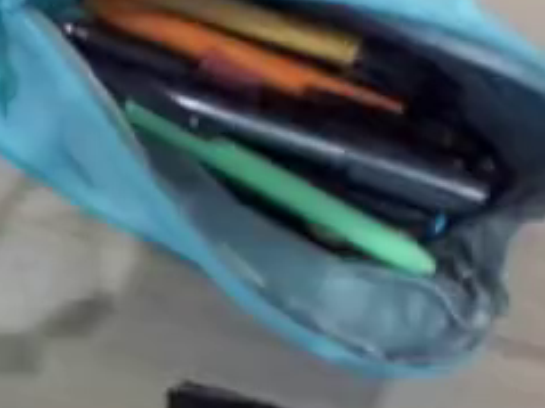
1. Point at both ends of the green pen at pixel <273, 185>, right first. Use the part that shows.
<435, 270> and <123, 106>
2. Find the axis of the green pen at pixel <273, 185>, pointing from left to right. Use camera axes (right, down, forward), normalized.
x=0.85, y=0.49, z=0.18
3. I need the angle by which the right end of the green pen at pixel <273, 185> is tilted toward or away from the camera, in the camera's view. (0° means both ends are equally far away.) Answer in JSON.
{"direction": "away", "degrees": 10}
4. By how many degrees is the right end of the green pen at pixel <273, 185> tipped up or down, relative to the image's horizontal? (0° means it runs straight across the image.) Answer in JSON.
{"direction": "down", "degrees": 28}
